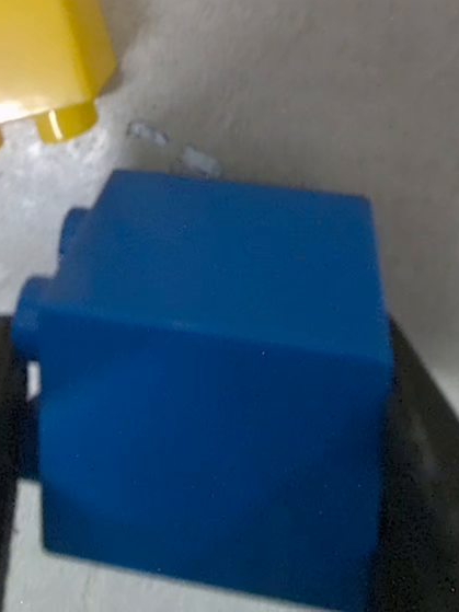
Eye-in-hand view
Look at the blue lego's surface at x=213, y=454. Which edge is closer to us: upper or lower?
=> The upper edge.
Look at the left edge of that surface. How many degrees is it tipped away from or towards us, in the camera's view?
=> Away from us by 7°.
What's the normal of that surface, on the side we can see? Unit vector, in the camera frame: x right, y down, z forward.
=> (-0.08, 0.51, -0.86)
